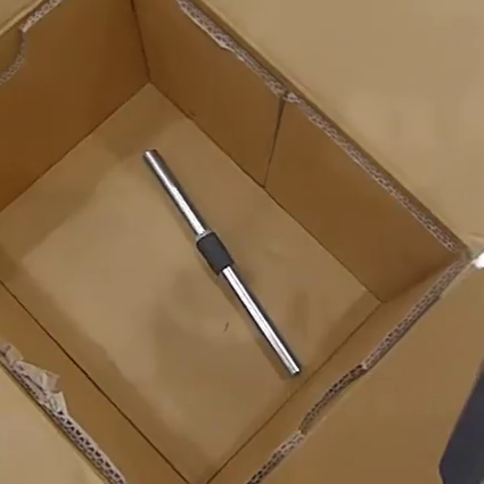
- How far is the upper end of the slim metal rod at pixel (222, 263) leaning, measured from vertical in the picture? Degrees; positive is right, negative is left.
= -34
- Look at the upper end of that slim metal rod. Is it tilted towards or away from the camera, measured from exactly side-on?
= Away from the camera.
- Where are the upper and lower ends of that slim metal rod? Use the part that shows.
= (146, 151) and (297, 375)
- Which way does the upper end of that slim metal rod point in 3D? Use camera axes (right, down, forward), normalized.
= (-0.55, -0.81, 0.19)
